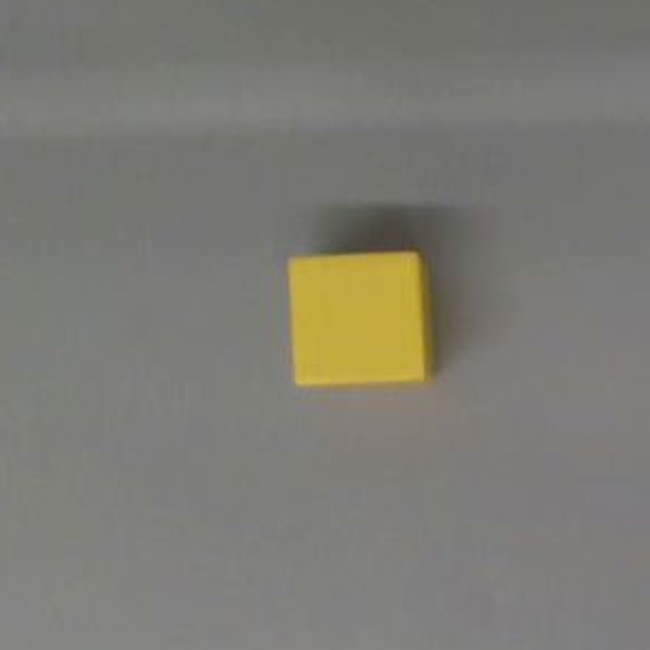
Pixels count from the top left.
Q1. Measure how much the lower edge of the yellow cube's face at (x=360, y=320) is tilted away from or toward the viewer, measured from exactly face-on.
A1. toward by 3 deg

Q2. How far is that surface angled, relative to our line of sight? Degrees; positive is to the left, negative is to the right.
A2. 7

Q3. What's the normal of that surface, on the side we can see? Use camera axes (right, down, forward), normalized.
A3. (-0.15, -0.05, -0.99)

